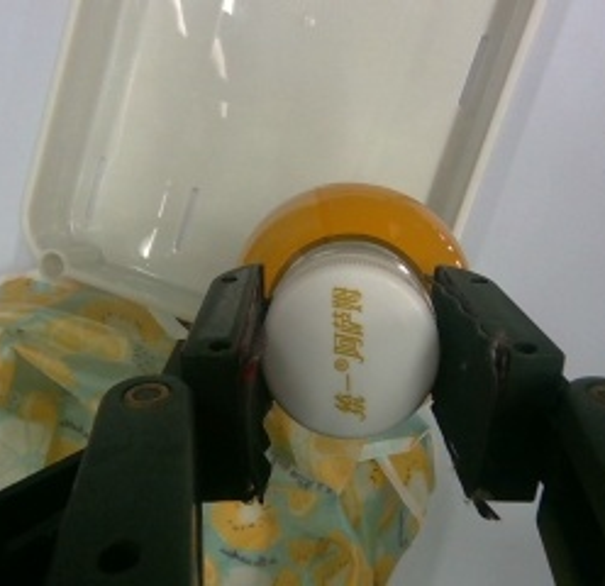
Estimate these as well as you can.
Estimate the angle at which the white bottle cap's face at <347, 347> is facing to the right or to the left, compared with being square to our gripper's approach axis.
Left by 4°.

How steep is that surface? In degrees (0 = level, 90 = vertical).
5°.

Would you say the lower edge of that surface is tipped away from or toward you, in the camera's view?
Away.

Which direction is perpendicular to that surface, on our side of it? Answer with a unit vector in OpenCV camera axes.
(-0.07, 0.21, -0.98)

